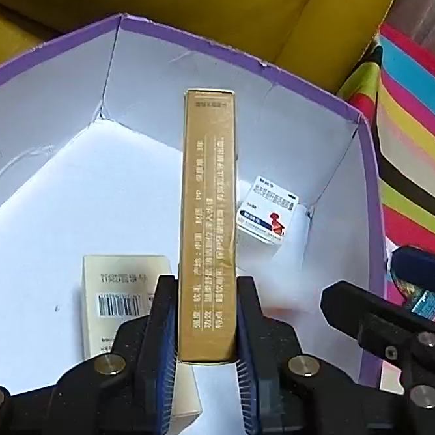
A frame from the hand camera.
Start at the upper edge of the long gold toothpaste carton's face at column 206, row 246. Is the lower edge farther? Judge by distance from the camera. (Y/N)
N
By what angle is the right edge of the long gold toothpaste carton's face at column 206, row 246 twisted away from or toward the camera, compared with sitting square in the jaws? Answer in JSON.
{"direction": "none", "degrees": 0}
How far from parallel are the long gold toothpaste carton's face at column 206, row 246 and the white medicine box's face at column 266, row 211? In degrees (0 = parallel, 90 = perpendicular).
31°
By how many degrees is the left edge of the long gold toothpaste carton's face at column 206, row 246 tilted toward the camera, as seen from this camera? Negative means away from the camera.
2
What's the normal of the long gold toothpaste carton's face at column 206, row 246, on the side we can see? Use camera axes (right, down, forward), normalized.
(0.06, -0.21, -0.98)
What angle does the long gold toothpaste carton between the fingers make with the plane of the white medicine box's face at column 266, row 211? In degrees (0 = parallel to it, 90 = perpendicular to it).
27°
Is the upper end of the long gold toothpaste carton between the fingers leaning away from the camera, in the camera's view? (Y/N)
Y
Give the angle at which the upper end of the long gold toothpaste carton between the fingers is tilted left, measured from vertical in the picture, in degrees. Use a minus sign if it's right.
0
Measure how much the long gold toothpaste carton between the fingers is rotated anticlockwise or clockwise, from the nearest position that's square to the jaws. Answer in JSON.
{"direction": "none", "degrees": 0}
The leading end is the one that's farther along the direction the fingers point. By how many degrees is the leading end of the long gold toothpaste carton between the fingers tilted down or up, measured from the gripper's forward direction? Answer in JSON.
{"direction": "up", "degrees": 57}
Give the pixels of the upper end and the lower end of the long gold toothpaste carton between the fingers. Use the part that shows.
column 209, row 88 and column 208, row 364
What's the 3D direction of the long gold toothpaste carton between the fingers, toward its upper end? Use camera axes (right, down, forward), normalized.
(0.00, -0.98, 0.21)
